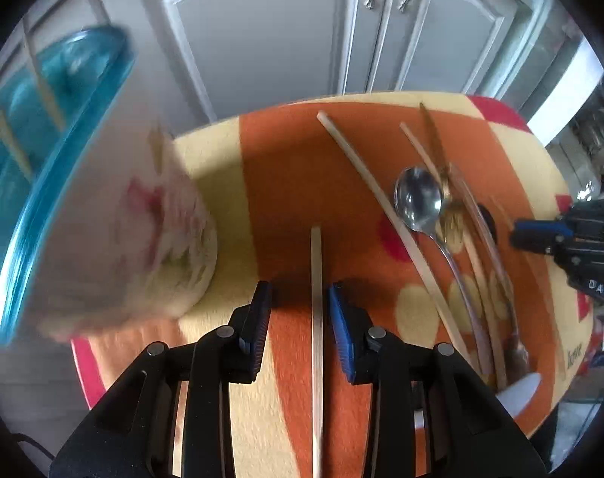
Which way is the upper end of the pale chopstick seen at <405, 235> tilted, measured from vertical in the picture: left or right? Left
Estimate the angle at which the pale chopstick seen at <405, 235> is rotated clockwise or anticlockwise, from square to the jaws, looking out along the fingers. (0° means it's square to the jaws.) 31 degrees anticlockwise
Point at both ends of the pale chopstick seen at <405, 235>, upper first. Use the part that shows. <318, 112> and <467, 369>
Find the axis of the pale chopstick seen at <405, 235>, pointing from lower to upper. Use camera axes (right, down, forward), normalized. x=-0.44, y=-0.86, z=0.27
